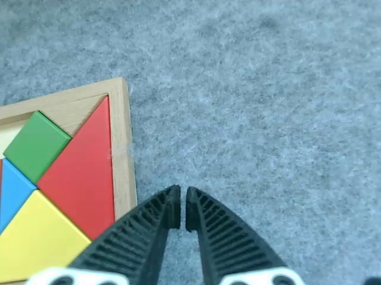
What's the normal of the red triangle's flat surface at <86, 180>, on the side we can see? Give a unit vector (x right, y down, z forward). x=-0.20, y=-0.25, z=-0.95
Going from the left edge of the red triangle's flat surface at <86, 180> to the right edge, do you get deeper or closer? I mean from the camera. Closer.
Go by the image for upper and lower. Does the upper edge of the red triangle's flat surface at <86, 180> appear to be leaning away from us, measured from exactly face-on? Yes.
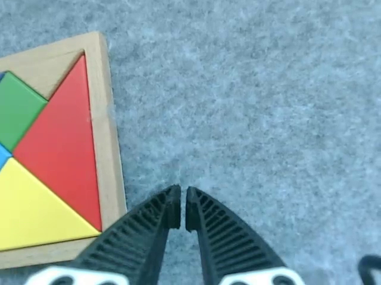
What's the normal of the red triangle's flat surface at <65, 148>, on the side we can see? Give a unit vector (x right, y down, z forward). x=-0.18, y=-0.13, z=-0.97
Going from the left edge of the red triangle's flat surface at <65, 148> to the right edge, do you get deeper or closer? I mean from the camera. Closer.
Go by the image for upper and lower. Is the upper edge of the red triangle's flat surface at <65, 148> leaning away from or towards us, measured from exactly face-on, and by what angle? 8 deg away from us.
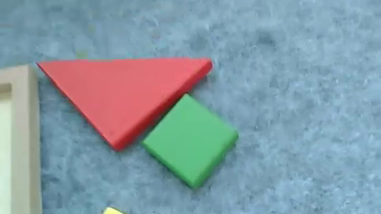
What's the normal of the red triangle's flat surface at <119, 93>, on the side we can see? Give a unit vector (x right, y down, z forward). x=-0.24, y=-0.44, z=-0.87
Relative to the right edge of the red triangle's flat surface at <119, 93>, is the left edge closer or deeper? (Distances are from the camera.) Deeper.
